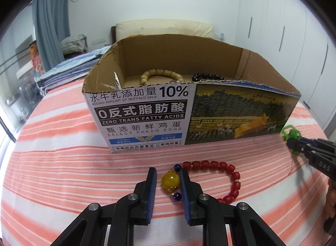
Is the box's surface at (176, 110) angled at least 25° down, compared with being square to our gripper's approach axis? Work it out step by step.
Normal (right, down, forward): x=0.13, y=0.71, z=-0.69
Fingers: x=-0.02, y=-0.14, z=0.99
Result: yes

